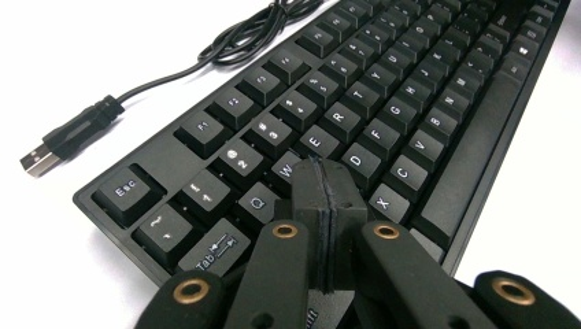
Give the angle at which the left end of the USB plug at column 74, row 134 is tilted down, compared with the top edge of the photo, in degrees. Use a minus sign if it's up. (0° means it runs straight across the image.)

37

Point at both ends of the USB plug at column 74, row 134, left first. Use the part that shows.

column 26, row 170 and column 116, row 101

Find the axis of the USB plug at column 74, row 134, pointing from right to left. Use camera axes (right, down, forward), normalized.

(-0.60, 0.71, -0.38)

